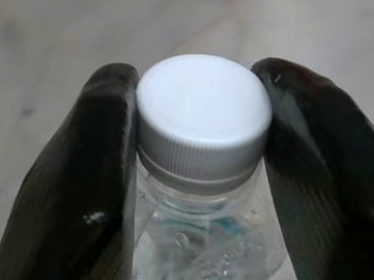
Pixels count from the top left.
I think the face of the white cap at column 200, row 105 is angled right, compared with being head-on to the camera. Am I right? yep
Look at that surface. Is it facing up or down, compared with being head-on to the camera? up
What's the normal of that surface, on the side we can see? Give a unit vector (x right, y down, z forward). x=0.10, y=-0.67, z=-0.73
